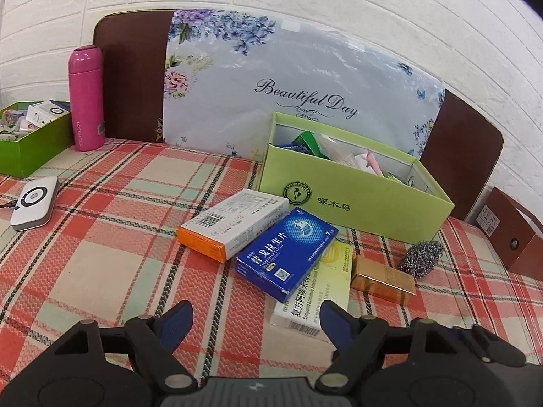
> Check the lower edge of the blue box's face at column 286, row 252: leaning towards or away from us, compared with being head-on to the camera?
towards
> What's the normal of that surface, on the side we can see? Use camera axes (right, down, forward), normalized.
(0.18, -0.79, -0.58)
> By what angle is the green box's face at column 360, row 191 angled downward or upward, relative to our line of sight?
down by 34 deg
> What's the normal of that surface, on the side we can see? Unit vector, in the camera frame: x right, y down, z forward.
(-0.07, 0.59, -0.81)
